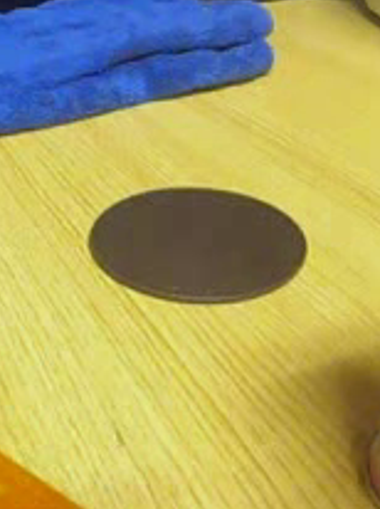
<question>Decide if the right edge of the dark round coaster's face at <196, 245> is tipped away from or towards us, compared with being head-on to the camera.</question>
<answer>Away from us</answer>
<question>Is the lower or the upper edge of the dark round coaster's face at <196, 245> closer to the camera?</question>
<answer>The lower edge</answer>
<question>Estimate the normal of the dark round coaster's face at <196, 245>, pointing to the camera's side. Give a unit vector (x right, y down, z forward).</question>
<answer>[0.11, -0.82, -0.56]</answer>
